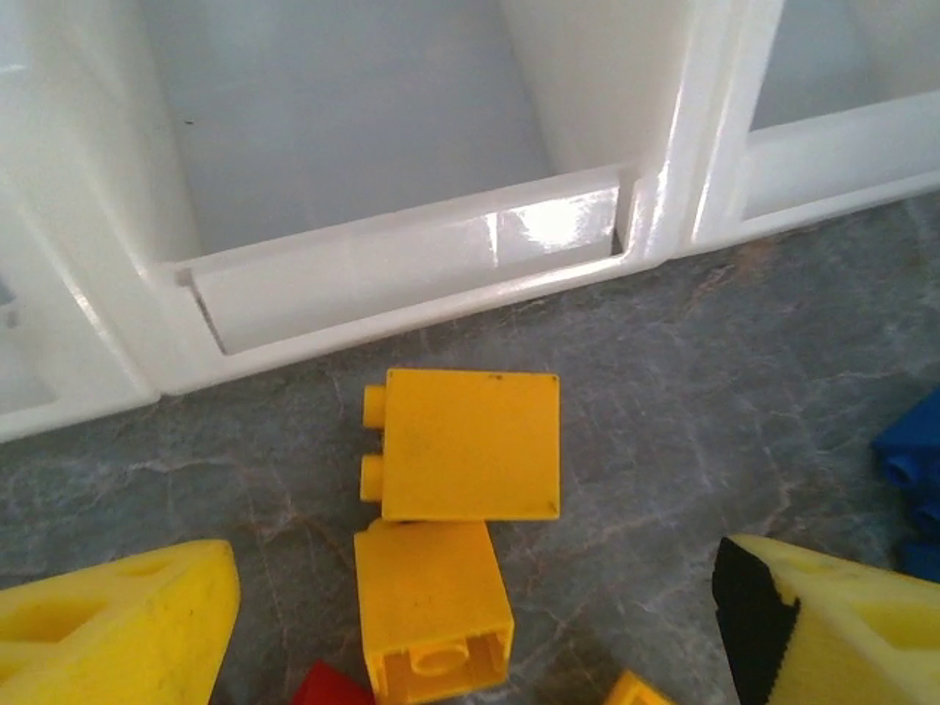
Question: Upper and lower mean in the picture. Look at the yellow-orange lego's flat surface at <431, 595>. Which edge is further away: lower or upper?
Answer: upper

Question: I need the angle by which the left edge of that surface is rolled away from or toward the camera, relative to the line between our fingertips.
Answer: 7° toward

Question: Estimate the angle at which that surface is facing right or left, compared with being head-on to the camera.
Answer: 3° right

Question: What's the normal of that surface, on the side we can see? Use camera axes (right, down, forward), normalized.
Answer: (0.10, -0.75, -0.66)

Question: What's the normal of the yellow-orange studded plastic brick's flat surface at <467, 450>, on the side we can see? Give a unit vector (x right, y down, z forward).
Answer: (0.15, -0.16, -0.97)

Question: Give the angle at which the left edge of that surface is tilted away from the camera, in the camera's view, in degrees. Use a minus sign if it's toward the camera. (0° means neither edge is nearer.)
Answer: -9

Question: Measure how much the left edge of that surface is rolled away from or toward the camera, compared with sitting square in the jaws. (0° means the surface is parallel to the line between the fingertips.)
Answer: 10° toward

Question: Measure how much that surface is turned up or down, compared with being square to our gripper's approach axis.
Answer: 35° up

